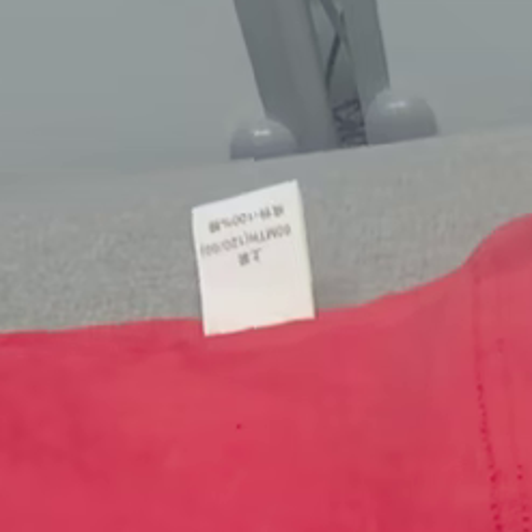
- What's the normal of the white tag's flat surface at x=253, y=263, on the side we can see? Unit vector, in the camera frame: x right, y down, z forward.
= [-0.29, -0.38, -0.88]
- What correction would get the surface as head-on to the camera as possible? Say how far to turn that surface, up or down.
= Turn it 23 deg down
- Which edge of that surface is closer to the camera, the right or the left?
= The right edge
